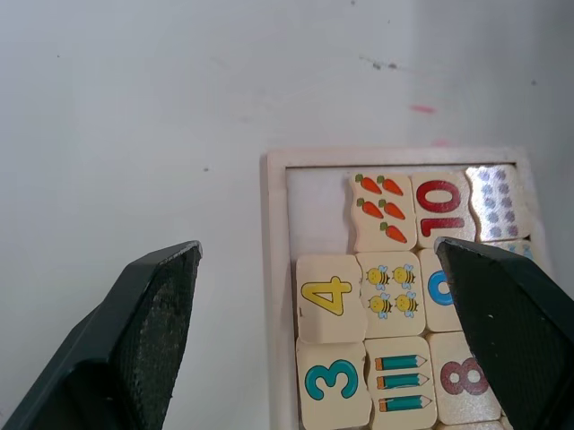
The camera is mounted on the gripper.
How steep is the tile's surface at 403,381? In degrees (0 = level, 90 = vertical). 2 degrees.
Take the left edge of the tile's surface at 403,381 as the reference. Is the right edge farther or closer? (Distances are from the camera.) Farther.
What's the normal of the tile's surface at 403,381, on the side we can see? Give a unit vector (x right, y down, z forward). x=0.07, y=-0.20, z=-0.98
